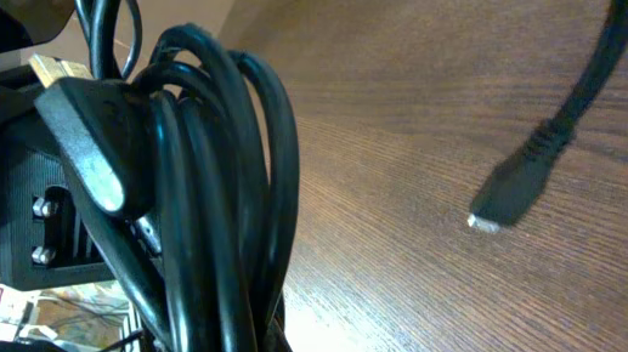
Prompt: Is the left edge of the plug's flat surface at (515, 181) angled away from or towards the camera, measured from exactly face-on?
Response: away from the camera

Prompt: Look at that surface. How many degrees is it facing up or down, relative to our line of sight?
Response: up by 25°

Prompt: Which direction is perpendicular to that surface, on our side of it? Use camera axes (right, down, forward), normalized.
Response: [-0.75, -0.38, -0.53]

